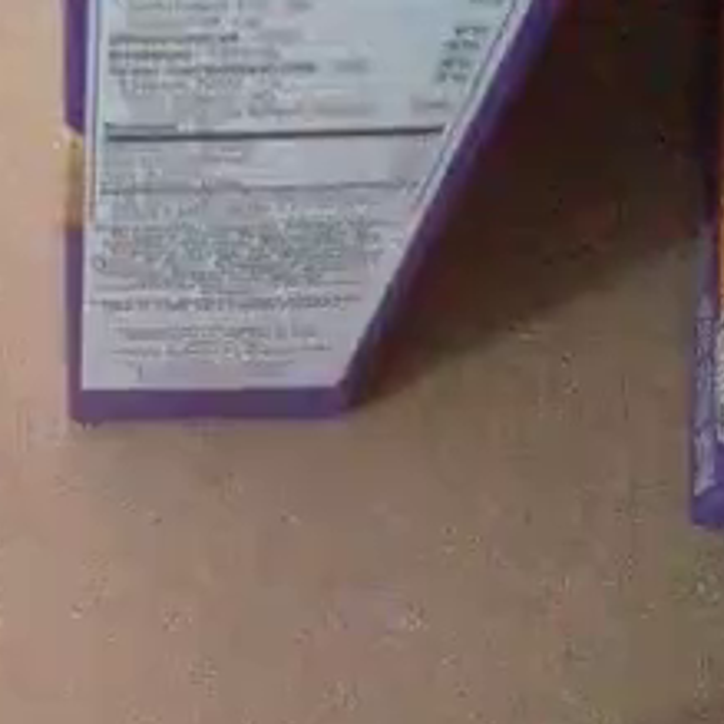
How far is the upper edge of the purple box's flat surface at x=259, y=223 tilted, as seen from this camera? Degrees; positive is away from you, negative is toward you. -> -71
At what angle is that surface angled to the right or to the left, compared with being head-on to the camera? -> 4 degrees to the right.
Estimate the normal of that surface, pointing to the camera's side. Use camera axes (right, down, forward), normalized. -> x=0.02, y=0.97, z=-0.26
